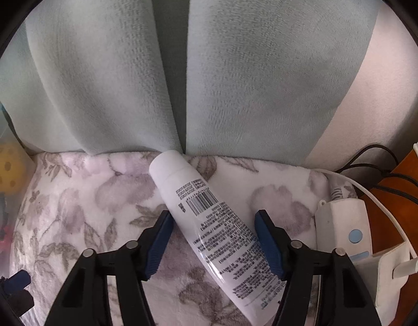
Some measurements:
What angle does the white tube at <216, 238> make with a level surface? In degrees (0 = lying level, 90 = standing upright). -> 3°.
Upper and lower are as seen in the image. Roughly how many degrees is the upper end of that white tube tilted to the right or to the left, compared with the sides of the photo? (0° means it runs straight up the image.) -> 36° left.
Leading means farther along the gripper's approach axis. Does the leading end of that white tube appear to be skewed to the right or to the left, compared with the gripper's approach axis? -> Left.
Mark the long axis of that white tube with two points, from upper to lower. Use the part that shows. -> <161, 153> and <279, 314>
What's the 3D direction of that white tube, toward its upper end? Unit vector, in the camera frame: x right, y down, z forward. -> x=-0.56, y=-0.69, z=0.46
